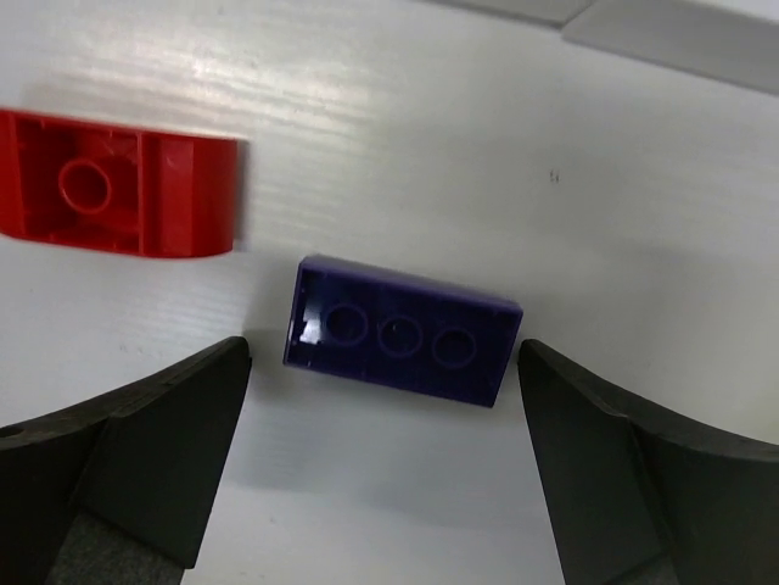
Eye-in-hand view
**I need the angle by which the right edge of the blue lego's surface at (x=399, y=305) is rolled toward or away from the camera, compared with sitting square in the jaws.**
1° toward.

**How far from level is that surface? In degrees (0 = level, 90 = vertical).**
0°.

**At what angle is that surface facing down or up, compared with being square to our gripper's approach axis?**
33° up.

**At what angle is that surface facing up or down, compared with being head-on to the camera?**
19° down.

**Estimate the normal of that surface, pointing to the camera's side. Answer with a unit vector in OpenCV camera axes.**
[-0.05, 0.30, -0.95]

